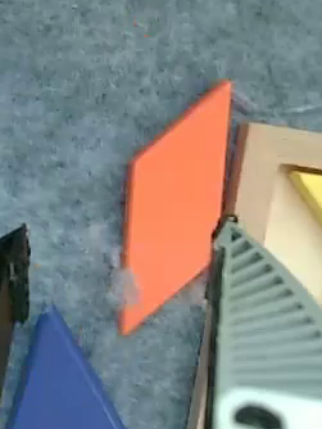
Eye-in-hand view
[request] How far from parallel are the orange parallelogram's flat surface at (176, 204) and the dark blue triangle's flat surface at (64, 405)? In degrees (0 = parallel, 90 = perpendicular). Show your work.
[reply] Normal (right, down, forward): [0.17, 0.18, -0.97]
Other normal: [0.20, 0.17, -0.97]
Result: 1 degree
